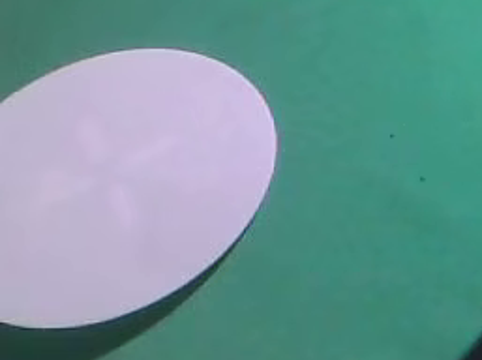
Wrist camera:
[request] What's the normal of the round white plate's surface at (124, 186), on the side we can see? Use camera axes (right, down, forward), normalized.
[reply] (-0.29, -0.52, -0.80)
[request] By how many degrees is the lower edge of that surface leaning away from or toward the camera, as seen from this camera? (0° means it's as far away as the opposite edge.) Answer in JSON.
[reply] {"direction": "toward", "degrees": 34}
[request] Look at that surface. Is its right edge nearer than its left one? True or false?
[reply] true
